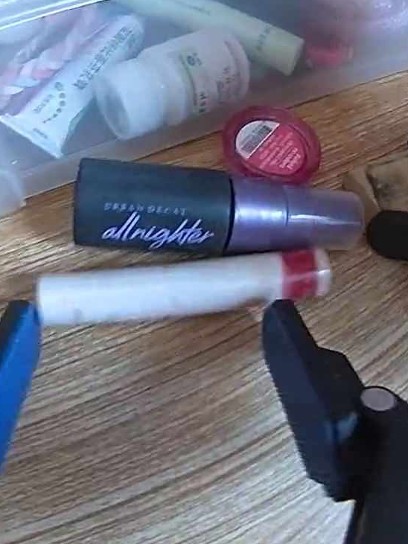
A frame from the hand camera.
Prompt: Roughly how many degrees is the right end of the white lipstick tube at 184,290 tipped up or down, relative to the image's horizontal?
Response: 7° up

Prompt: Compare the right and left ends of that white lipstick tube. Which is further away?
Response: the right end

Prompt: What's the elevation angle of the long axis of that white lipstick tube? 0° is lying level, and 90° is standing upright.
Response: 1°

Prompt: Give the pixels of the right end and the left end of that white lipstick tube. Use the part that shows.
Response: 330,268 and 36,304

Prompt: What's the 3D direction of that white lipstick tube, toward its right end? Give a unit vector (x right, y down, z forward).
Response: (0.97, -0.12, 0.19)

